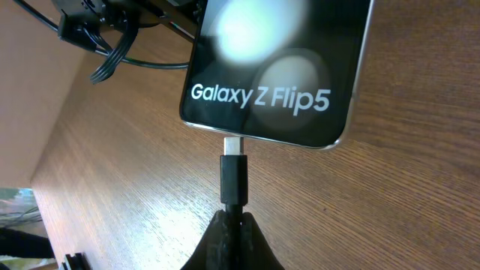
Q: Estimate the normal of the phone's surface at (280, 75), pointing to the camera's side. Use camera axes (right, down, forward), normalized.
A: (-0.51, -0.12, -0.85)
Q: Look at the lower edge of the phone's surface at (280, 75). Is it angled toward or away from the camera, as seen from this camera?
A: toward
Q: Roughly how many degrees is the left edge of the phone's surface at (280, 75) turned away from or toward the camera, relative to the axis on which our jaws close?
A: 31° away
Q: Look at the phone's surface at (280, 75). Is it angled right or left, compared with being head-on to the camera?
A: left
